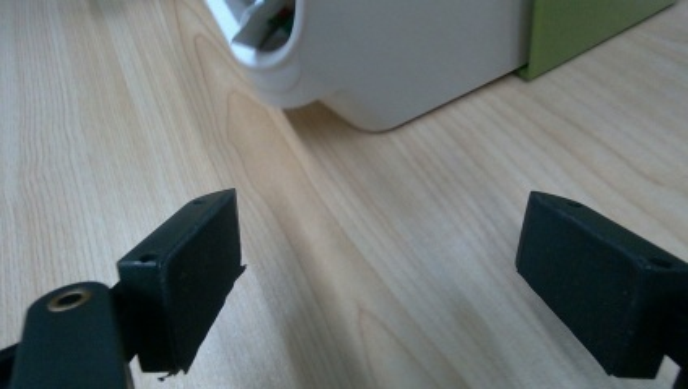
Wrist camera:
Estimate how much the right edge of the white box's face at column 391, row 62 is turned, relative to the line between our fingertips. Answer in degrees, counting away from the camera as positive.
28
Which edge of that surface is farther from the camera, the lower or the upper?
lower
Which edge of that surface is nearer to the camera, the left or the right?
left
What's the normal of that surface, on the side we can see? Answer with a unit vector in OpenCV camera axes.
x=0.48, y=0.75, z=-0.45
